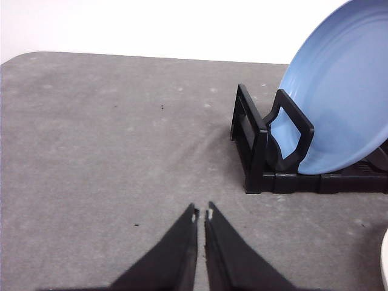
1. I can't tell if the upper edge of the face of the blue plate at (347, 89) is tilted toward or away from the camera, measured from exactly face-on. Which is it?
away
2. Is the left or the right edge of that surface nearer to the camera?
right
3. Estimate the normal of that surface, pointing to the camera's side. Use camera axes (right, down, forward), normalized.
x=-0.93, y=-0.30, z=-0.21
